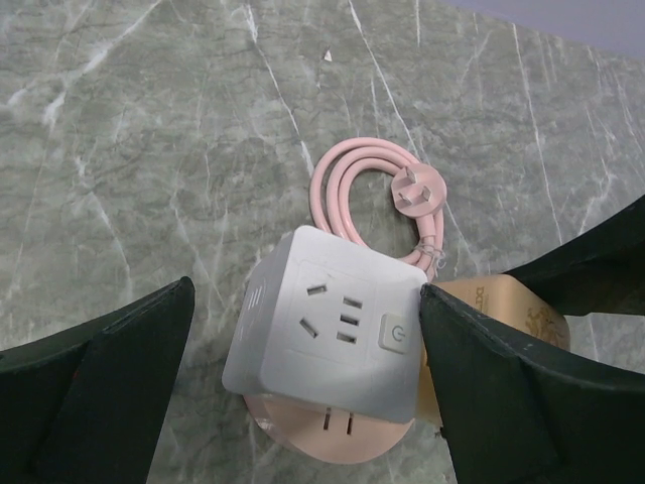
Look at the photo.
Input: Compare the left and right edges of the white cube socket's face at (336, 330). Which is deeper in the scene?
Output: the right edge
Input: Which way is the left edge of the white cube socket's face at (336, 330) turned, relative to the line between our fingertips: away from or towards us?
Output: towards us
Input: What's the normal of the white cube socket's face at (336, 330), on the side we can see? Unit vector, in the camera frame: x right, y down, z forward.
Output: x=0.41, y=-0.31, z=-0.86
